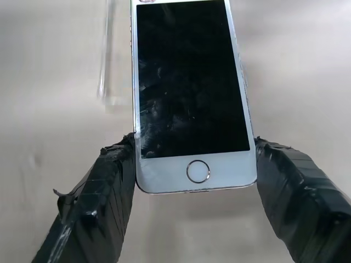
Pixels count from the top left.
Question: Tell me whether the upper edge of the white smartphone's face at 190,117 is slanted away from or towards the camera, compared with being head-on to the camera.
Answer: away from the camera

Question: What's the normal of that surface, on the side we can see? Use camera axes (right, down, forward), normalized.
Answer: x=0.00, y=-0.26, z=-0.96

